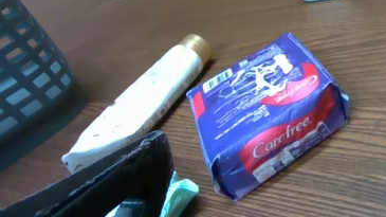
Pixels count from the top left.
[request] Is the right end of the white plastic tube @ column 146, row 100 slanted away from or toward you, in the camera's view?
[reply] Away
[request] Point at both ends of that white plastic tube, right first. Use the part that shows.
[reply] column 206, row 42 and column 71, row 172
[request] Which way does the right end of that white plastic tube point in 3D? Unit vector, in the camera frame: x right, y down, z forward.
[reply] (0.59, -0.71, 0.40)
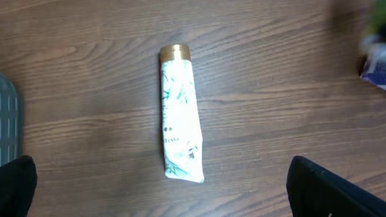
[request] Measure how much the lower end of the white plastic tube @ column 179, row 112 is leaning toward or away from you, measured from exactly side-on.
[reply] Toward by 2°
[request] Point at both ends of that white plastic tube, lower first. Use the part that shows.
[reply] column 184, row 183 and column 174, row 45
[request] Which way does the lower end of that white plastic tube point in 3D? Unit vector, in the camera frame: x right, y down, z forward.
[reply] (0.07, 1.00, -0.04)
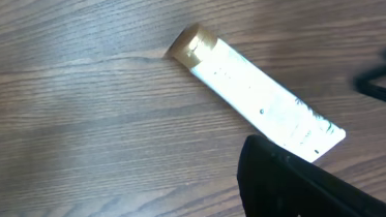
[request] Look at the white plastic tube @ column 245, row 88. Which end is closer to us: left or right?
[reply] Left
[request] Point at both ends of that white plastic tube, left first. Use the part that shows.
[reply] column 180, row 35 and column 326, row 153
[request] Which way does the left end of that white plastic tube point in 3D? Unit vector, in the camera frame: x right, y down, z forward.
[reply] (-0.72, -0.62, -0.32)
